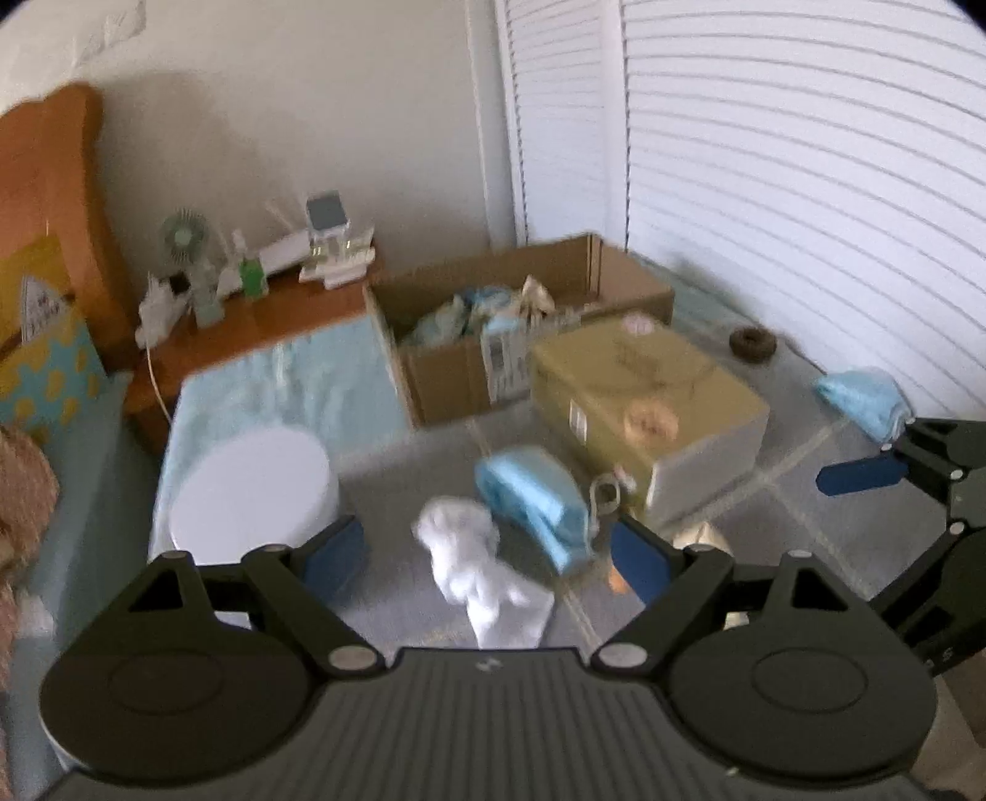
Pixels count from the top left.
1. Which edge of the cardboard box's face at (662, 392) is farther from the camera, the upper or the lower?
the upper edge
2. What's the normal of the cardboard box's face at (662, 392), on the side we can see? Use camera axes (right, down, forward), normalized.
[-0.09, -0.76, -0.64]
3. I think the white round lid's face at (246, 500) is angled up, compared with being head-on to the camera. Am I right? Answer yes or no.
yes
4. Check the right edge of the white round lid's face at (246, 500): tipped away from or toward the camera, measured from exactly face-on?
toward the camera
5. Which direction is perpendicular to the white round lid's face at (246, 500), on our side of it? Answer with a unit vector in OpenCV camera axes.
[-0.09, -0.76, -0.64]
